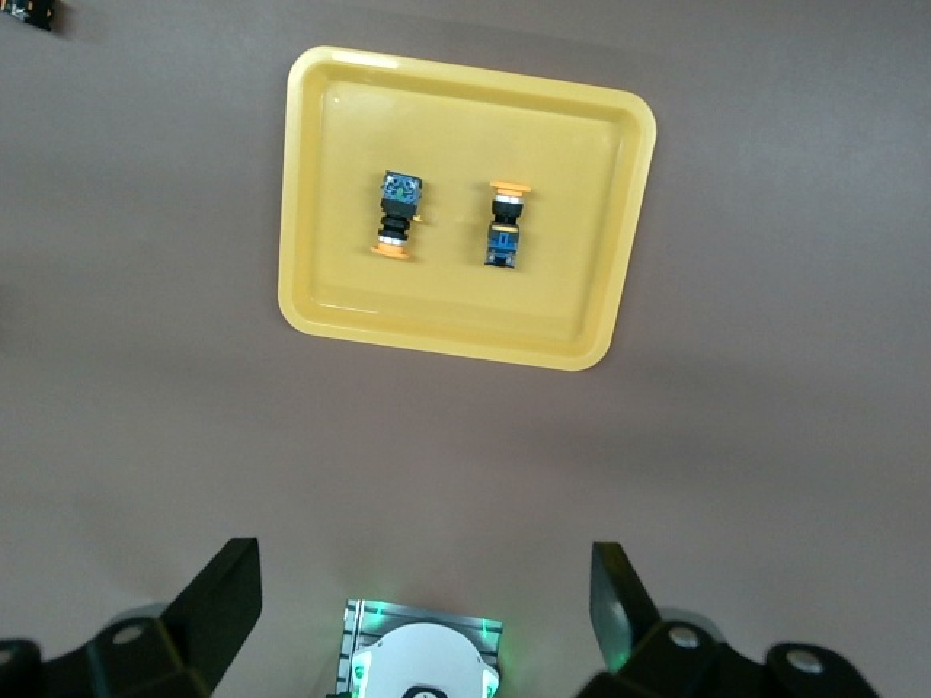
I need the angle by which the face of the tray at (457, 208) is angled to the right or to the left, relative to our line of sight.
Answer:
to the left by 2°
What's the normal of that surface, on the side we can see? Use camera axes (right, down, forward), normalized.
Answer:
x=-0.02, y=0.29, z=-0.96
